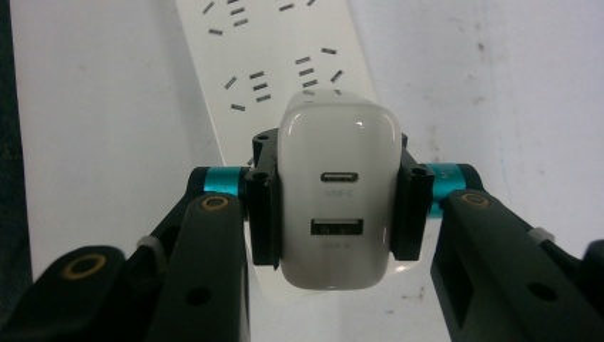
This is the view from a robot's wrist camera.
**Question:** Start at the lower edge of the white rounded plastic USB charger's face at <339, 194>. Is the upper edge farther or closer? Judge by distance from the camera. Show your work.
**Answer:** Normal (right, down, forward): (0.01, 0.24, -0.97)
Result: closer

